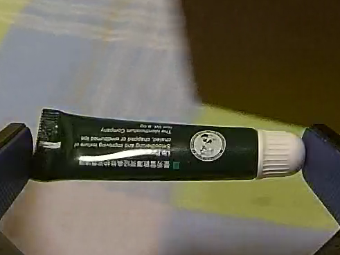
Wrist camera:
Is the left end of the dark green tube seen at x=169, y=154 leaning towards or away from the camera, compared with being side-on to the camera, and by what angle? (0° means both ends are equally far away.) 2° away from the camera
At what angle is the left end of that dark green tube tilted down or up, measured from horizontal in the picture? 2° up
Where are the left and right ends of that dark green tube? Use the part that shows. x=32, y=145 and x=307, y=155
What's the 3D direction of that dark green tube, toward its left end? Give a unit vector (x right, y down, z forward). (-1.00, -0.04, 0.04)
